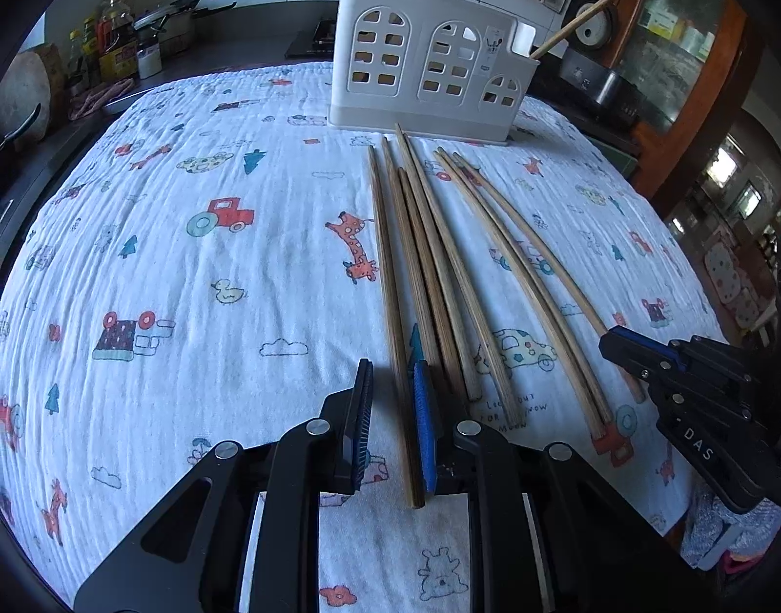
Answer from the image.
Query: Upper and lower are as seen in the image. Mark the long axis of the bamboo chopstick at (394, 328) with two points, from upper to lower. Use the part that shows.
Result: (371, 146) and (418, 508)
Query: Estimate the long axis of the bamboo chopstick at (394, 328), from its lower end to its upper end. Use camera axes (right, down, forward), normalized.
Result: x=-0.11, y=-0.87, z=0.47
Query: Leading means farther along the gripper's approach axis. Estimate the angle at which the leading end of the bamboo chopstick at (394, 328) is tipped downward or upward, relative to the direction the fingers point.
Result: 44° up
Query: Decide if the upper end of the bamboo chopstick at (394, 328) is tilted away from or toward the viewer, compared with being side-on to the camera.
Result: away
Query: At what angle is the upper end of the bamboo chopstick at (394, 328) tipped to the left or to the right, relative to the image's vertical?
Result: 7° left
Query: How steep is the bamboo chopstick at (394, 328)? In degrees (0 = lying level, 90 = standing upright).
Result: 2°
